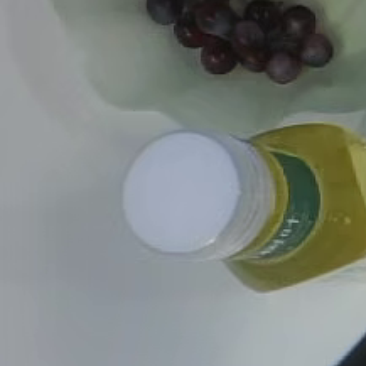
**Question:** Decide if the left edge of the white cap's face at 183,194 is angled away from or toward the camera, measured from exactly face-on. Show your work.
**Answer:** Normal (right, down, forward): x=-0.48, y=-0.05, z=-0.88
Result: Away.

